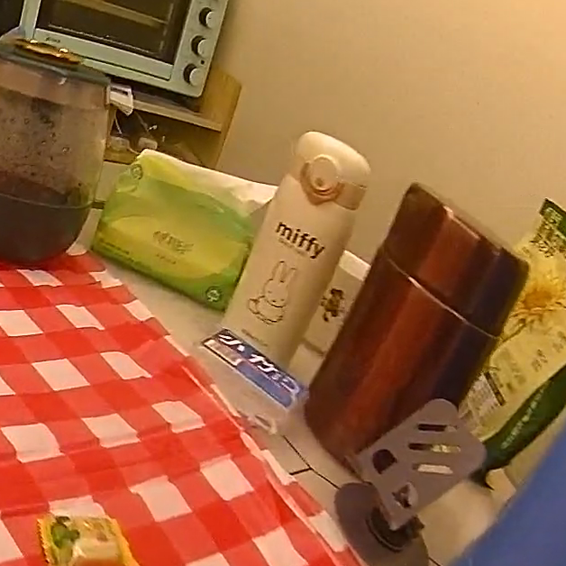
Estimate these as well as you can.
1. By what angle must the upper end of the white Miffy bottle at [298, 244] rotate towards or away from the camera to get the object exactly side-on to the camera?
Turn it 14° away from the camera
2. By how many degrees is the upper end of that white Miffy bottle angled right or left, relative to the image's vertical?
25° right
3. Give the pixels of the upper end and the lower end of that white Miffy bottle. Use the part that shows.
[342, 142] and [248, 343]
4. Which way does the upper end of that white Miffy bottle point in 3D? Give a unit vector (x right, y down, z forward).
x=0.47, y=-0.83, z=-0.30
